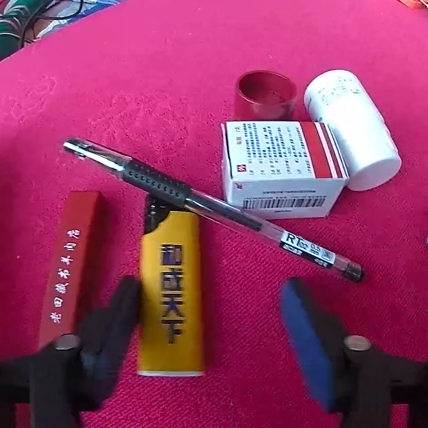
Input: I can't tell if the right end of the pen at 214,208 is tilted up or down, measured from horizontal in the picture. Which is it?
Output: down
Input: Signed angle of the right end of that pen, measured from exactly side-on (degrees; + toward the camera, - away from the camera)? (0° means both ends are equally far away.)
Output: 3
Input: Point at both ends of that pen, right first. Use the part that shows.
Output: 364,276 and 64,141
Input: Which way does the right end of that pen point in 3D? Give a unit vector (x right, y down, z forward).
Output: [0.91, 0.41, -0.04]
